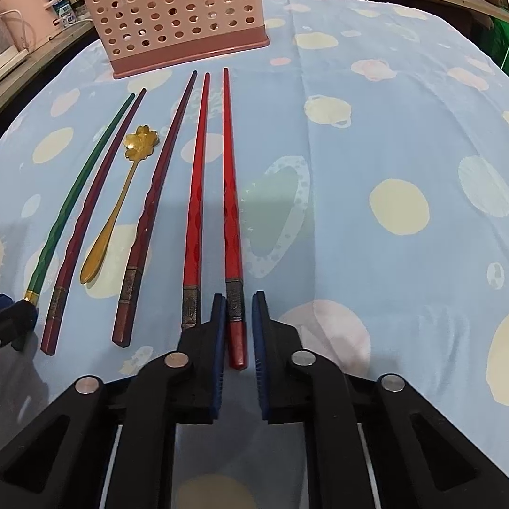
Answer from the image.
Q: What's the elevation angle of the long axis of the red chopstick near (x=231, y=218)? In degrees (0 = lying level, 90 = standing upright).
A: 0°
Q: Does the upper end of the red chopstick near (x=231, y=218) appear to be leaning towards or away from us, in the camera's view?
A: away
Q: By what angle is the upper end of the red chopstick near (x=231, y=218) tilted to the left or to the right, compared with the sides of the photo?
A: 2° left
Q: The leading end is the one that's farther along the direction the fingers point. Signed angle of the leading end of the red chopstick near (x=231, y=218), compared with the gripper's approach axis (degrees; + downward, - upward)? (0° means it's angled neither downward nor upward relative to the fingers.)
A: -43
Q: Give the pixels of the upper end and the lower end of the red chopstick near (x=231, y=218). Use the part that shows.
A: (x=225, y=67) and (x=238, y=369)
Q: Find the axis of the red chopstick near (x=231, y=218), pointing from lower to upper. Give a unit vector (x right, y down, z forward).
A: x=-0.08, y=-0.89, z=0.46
